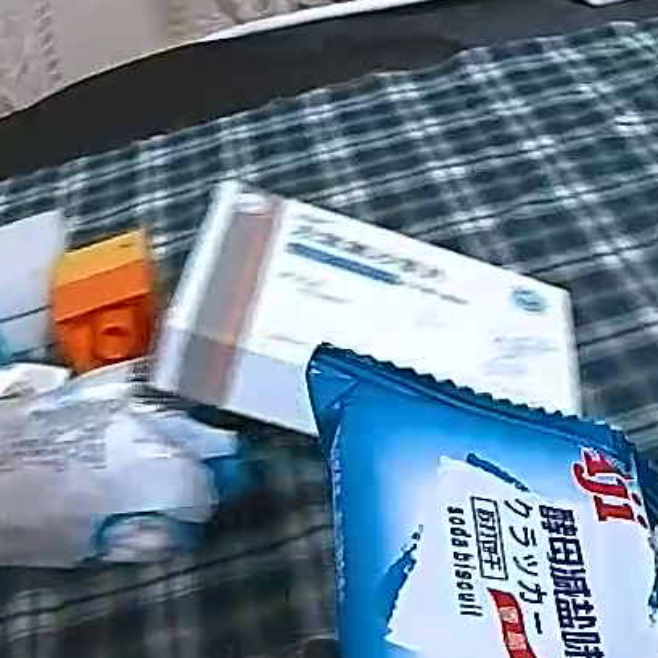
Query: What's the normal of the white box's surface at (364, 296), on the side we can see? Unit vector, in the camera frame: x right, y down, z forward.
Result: [0.29, -0.72, -0.63]
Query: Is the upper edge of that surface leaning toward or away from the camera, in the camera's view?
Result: away from the camera
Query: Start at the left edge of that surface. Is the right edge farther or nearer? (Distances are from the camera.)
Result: farther
